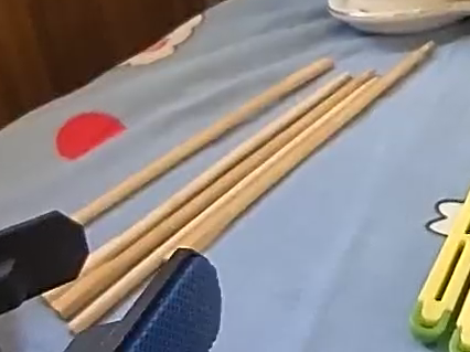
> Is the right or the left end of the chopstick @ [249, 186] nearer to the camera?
left
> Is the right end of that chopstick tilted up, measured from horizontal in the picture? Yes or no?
yes
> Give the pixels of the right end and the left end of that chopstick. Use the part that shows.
[431, 43] and [73, 330]
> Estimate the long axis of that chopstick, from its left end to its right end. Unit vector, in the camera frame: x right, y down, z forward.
x=0.66, y=-0.50, z=0.55
